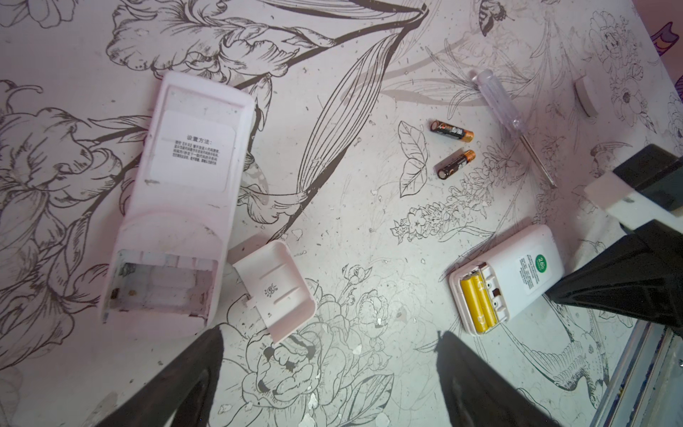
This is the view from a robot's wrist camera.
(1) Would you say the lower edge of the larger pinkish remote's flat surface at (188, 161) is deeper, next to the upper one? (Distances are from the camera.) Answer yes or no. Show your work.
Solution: Normal (right, down, forward): x=0.37, y=-0.12, z=-0.92
Result: No
